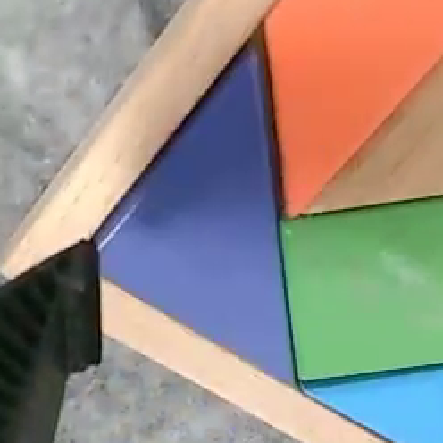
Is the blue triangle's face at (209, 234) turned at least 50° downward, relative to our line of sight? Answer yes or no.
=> no
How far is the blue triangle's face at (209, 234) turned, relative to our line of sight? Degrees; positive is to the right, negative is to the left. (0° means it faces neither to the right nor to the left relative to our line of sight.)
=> 2
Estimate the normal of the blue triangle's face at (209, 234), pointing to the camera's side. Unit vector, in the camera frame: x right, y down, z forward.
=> x=0.04, y=0.52, z=-0.86
